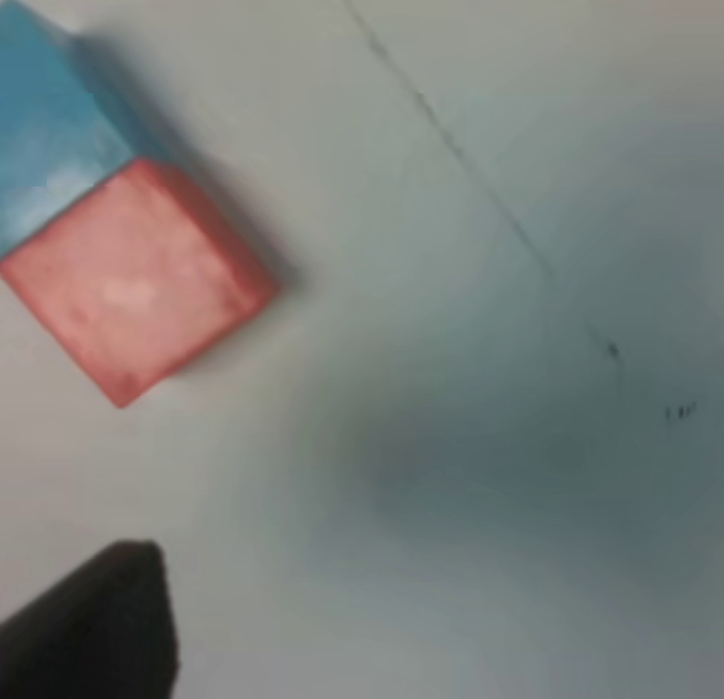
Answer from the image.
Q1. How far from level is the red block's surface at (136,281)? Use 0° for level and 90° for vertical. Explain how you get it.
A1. Normal (right, down, forward): x=0.04, y=0.14, z=-0.99
Up: x=0.04, y=0.08, z=-1.00
Result: 4 degrees

